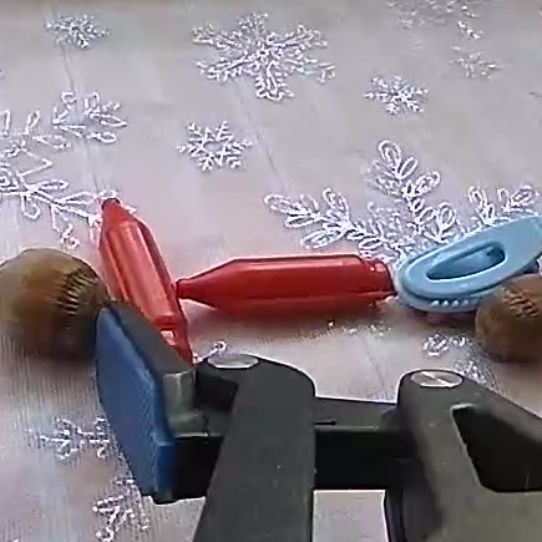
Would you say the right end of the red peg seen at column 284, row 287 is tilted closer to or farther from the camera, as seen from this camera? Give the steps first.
Ends: right column 394, row 282; left column 175, row 290
Axis, left to right (right, down, forward): (0.96, -0.02, 0.27)
Result: Farther from the camera
